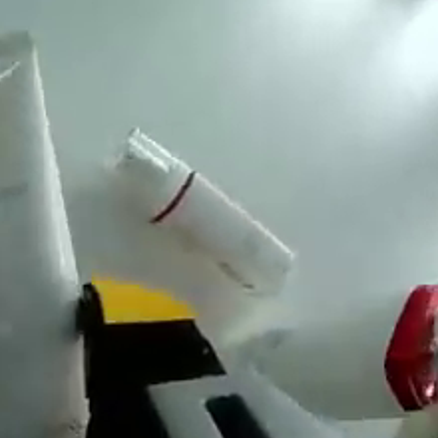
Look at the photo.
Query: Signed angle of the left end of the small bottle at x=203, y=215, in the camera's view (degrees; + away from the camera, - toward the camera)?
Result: -12
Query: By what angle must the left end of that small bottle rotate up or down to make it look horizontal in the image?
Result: Turn it down by 38°.
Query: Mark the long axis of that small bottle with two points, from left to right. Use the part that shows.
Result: x=118, y=149 and x=285, y=281
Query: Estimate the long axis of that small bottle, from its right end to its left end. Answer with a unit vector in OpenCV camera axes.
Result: [-0.77, -0.60, -0.24]
